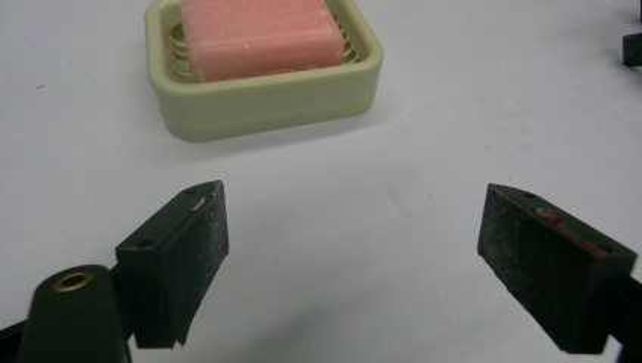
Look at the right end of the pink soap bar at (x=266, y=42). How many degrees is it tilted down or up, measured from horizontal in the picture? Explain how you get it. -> Ends: right (x=342, y=37); left (x=186, y=47)
Result: 4 degrees up
